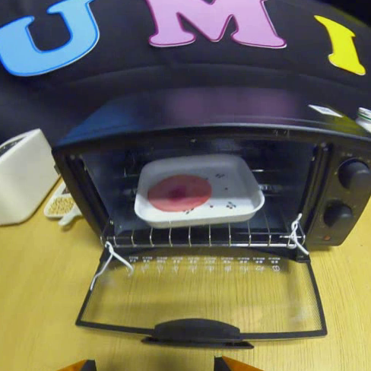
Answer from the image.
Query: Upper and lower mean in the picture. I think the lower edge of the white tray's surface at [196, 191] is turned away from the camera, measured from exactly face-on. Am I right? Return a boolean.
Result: False
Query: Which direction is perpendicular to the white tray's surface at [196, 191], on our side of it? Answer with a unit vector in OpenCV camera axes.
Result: x=-0.12, y=-0.80, z=-0.59
